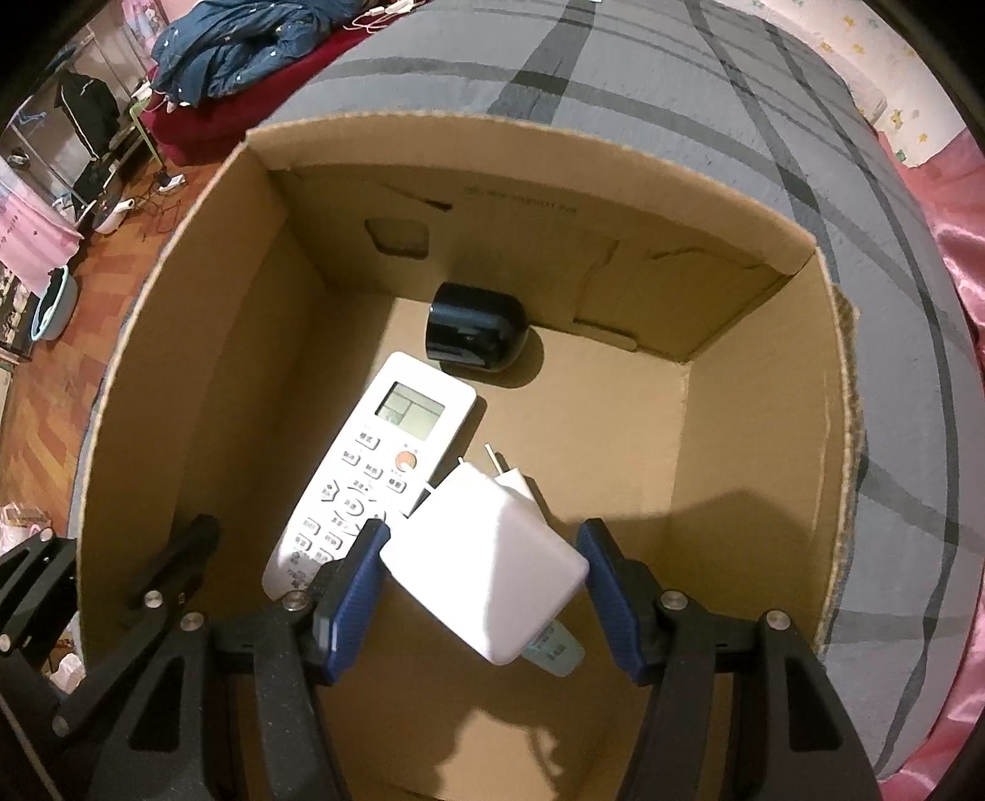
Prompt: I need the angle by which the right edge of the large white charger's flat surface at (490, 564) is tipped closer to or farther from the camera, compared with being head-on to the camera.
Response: 1 degree closer.

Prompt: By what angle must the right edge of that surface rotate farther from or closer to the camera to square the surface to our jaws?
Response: Turn it 2 degrees farther from the camera.

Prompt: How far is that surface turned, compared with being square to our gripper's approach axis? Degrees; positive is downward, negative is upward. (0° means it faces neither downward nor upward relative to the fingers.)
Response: -32

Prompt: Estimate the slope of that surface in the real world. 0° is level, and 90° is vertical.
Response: 6 degrees.

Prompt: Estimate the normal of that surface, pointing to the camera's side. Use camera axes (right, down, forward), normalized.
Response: x=-0.01, y=-0.37, z=-0.93

